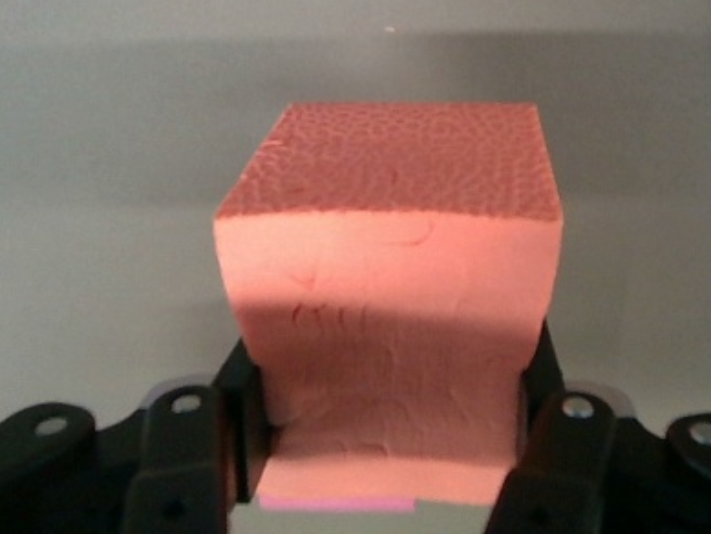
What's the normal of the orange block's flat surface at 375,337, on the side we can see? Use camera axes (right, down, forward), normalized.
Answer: (-0.12, 0.51, -0.85)
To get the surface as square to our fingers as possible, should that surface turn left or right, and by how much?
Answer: turn it 1° right
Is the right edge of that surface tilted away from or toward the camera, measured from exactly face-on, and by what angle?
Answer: 7° toward
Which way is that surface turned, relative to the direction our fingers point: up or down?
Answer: down
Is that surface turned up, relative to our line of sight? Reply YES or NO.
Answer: NO
